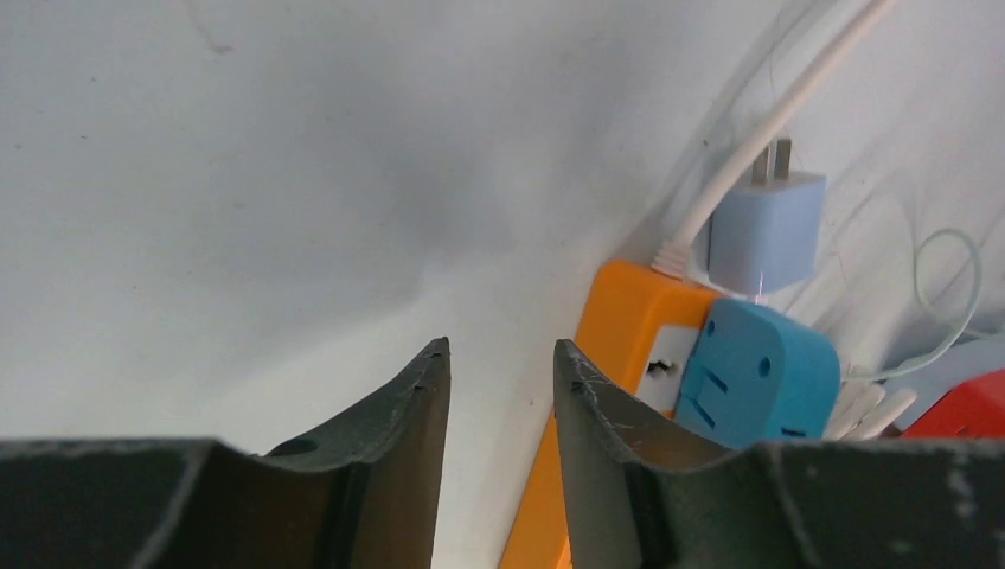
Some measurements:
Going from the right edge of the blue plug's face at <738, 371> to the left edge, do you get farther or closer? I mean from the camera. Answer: farther
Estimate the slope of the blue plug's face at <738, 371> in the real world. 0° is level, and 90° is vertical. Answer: 76 degrees
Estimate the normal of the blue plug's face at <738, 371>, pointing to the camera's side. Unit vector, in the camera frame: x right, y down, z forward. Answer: (-0.95, -0.16, -0.27)
